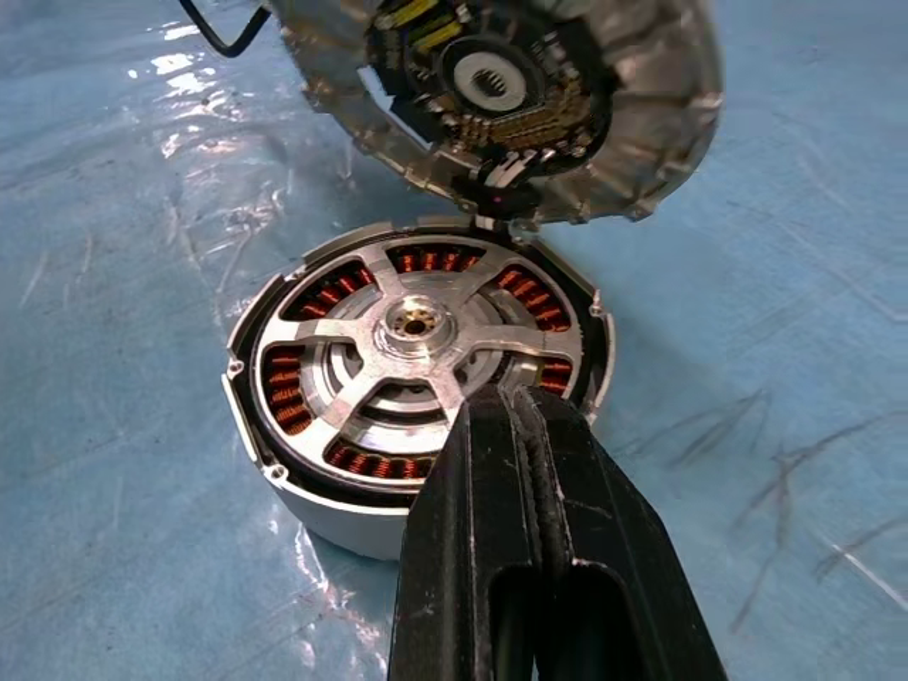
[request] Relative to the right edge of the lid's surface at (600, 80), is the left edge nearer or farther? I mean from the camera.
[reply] farther
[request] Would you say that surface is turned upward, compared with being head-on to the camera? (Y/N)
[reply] N
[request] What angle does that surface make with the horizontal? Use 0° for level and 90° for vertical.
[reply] 83 deg
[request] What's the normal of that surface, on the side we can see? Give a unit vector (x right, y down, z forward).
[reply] [-0.55, 0.73, -0.41]
